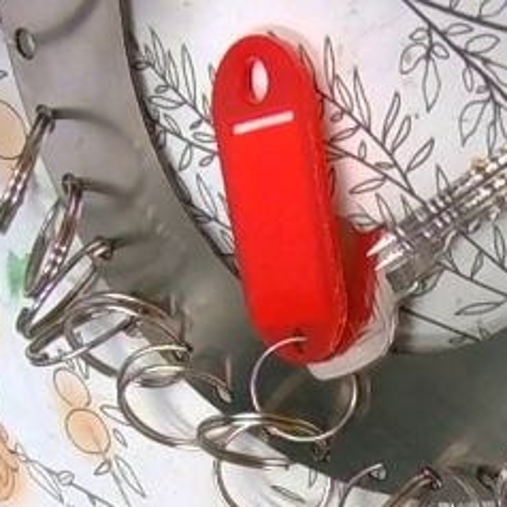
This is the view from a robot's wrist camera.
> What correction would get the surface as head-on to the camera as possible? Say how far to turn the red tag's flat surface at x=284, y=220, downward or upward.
turn it 2° upward
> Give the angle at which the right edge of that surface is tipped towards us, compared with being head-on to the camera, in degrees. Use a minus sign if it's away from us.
36
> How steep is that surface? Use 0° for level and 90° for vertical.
9°
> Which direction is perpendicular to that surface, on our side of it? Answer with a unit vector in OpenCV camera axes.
[-0.61, 0.07, -0.79]
